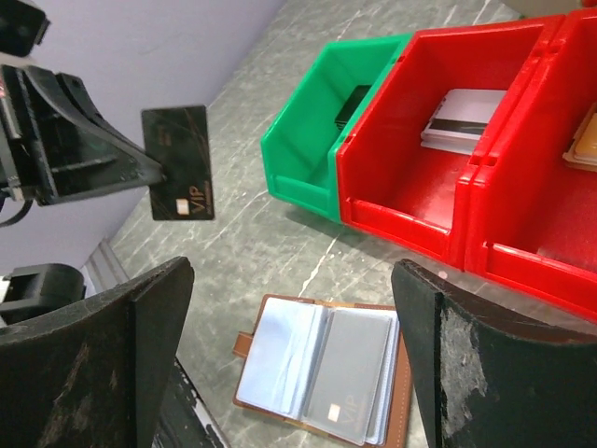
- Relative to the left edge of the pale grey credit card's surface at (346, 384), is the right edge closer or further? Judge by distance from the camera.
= Closer
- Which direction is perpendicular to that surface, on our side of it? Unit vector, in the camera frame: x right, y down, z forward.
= (-0.55, -0.46, -0.69)
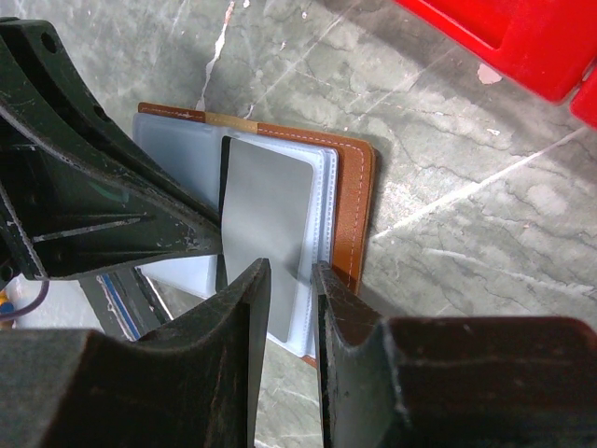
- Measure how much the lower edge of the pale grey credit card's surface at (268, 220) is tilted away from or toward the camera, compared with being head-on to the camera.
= Away by 16 degrees
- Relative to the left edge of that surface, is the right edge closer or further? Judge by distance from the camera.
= Closer
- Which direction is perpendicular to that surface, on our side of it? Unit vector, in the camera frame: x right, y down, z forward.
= (-0.57, 0.22, -0.79)
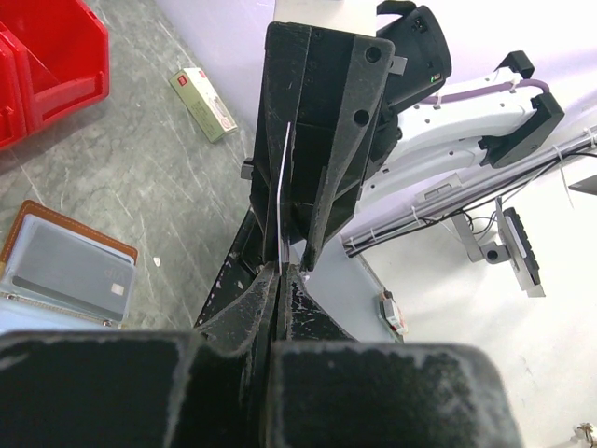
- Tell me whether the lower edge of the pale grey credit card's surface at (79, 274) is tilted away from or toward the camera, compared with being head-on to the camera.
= Toward
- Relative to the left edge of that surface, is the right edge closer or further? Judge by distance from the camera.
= Further
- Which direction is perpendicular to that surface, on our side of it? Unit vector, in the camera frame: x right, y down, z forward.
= (0.81, -0.45, -0.38)
